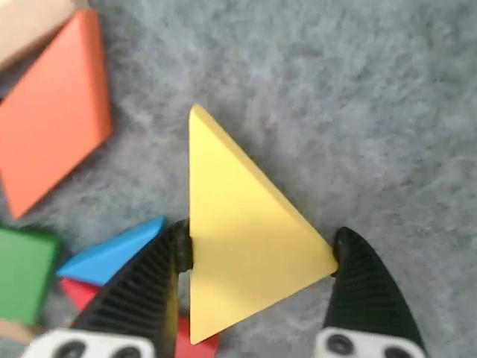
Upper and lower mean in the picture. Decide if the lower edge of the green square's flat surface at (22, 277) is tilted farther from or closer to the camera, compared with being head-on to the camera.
Farther
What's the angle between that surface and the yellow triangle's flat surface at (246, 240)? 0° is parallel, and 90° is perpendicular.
17°
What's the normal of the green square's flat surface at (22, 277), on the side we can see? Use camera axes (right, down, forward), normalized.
x=0.07, y=0.22, z=-0.97
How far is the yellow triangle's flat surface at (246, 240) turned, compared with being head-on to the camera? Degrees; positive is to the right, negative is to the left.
-7
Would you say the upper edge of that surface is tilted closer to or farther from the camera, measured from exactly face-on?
Closer
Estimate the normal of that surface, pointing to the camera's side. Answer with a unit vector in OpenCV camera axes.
x=-0.13, y=0.43, z=-0.89
